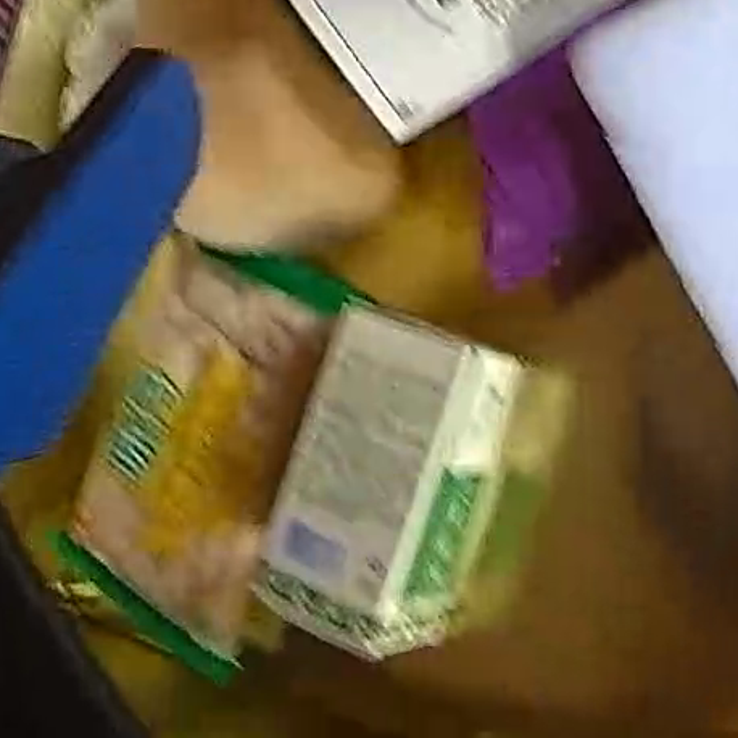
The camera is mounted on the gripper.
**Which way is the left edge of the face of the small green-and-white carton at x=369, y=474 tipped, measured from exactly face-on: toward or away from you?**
Away from me

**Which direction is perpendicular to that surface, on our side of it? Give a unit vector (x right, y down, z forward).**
(-0.48, -0.07, -0.87)

